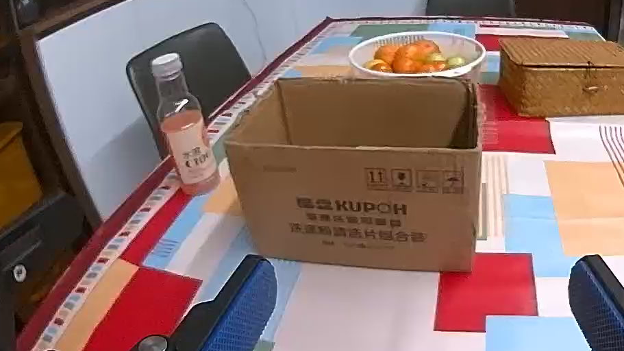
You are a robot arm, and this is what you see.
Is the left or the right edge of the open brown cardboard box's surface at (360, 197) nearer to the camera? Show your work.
Normal (right, down, forward): [-0.30, 0.60, -0.74]
Result: the right edge
